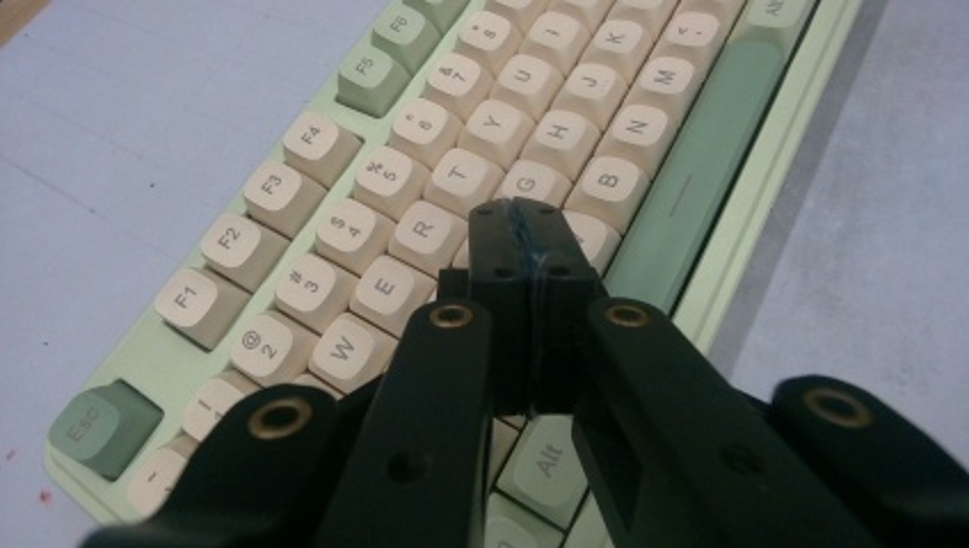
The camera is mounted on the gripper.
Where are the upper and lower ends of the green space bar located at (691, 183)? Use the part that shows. (761, 40) and (631, 304)
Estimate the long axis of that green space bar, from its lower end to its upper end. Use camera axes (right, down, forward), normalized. [0.50, -0.83, 0.26]
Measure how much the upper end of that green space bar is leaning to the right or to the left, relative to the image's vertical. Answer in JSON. {"direction": "right", "degrees": 26}
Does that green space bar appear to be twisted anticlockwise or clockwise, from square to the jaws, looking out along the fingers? clockwise
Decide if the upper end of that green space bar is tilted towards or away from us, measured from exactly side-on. away
